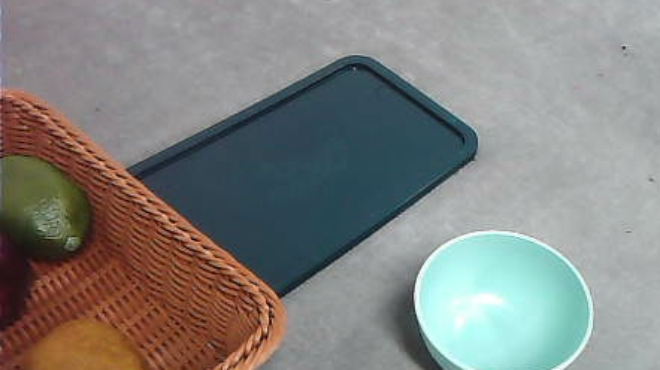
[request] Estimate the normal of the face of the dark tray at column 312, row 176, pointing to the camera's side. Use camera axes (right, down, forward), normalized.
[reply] (-0.01, -0.70, -0.72)
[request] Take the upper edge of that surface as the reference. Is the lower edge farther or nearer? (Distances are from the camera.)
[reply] Nearer
